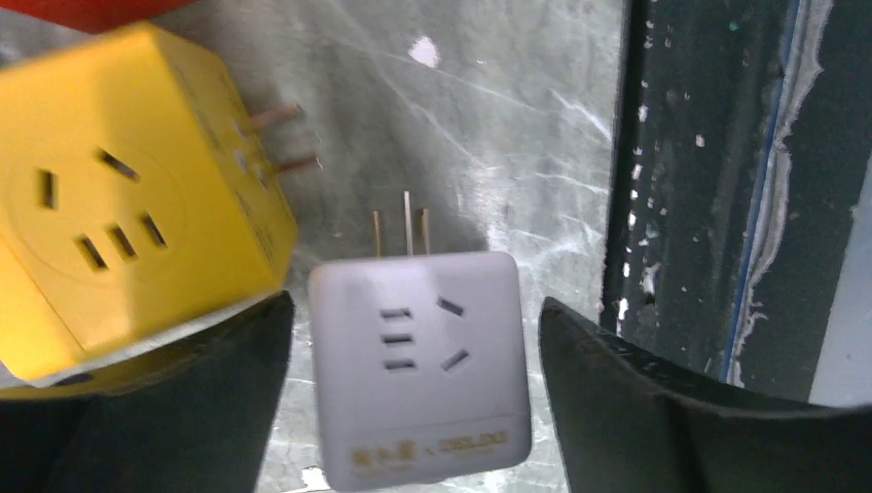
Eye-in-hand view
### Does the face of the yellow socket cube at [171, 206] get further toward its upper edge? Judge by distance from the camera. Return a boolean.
false

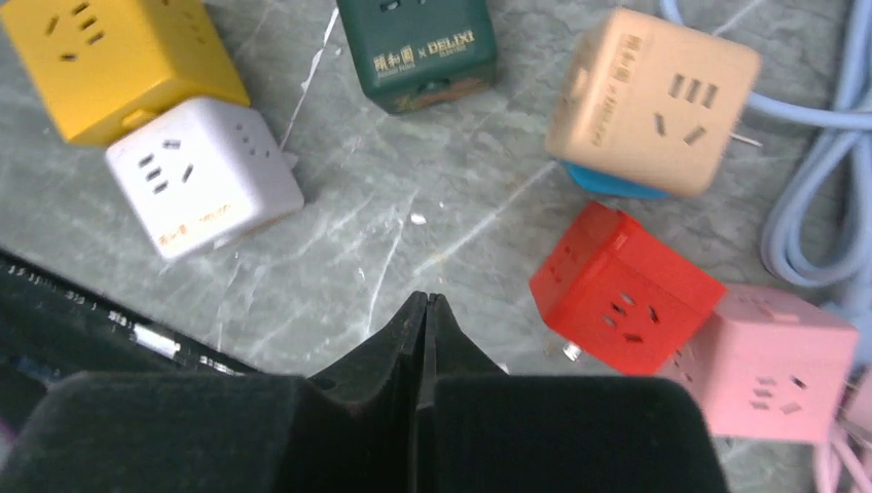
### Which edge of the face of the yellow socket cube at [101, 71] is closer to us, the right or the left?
right

